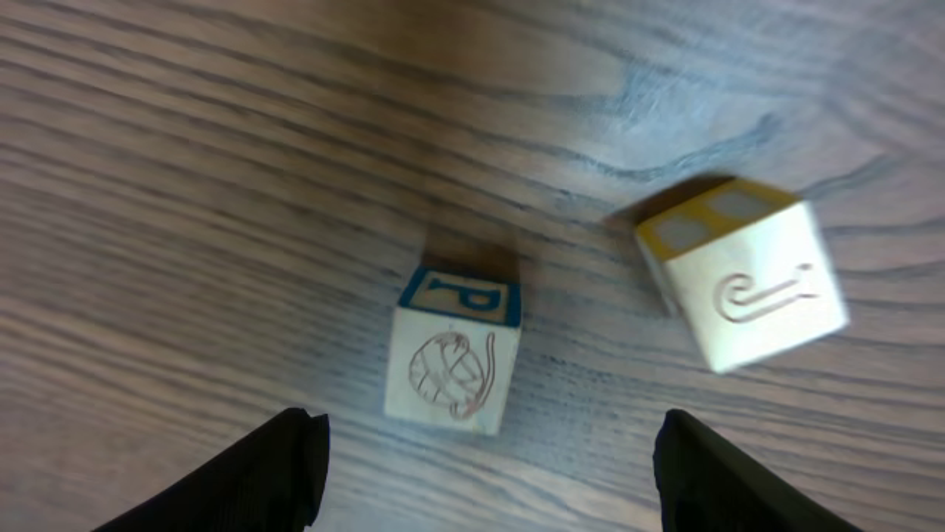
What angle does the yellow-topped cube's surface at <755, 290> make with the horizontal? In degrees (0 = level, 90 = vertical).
1°
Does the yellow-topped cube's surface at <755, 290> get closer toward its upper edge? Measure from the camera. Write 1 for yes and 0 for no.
1
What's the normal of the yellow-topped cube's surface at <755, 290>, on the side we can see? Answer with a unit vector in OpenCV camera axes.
[-0.10, 0.30, -0.95]
